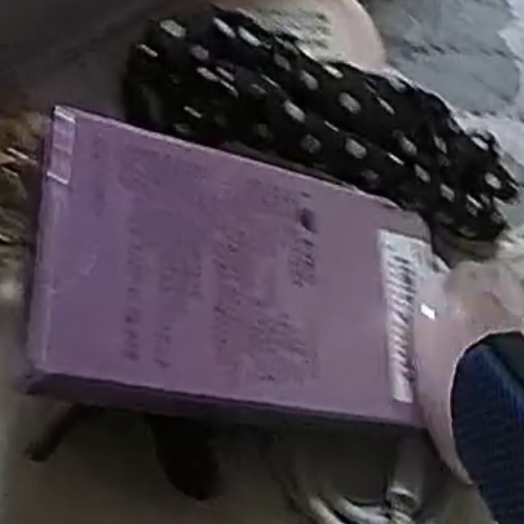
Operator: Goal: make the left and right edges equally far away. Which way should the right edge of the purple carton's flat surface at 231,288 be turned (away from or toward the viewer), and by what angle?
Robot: turn it 34° toward the viewer
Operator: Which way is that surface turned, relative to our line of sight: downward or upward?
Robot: upward
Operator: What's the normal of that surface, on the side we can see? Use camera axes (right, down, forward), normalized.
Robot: (0.56, -0.28, -0.78)
